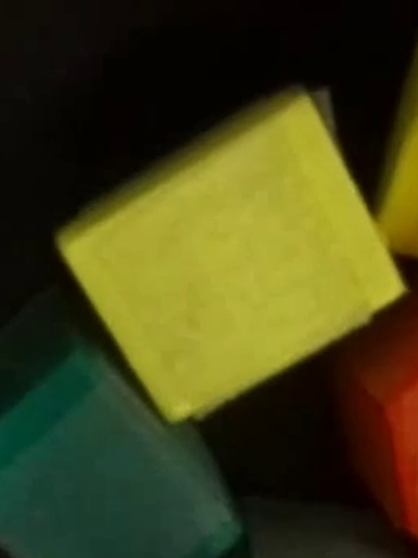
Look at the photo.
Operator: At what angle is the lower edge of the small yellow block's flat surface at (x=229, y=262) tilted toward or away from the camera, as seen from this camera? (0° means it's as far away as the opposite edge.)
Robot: Away from the camera by 16 deg.
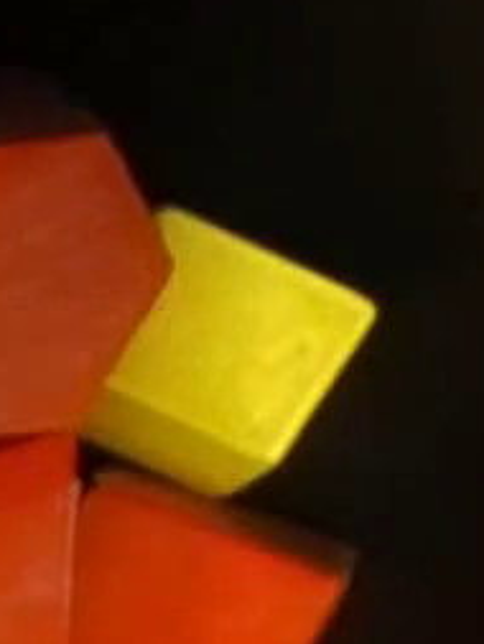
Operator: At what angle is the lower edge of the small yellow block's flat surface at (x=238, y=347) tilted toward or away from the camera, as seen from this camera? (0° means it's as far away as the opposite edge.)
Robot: Away from the camera by 14 deg.
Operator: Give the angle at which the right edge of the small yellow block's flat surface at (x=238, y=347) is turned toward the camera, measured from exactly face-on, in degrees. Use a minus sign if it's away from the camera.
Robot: -4
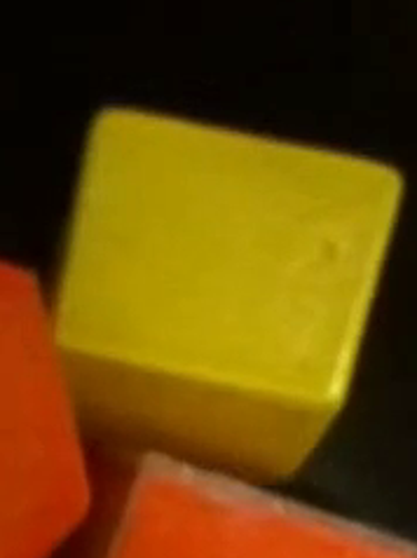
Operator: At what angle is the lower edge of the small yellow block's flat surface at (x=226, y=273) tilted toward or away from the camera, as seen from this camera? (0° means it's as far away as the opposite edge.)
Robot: Toward the camera by 5 deg.
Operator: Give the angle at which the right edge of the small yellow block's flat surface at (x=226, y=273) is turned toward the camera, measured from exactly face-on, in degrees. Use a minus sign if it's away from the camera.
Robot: -7
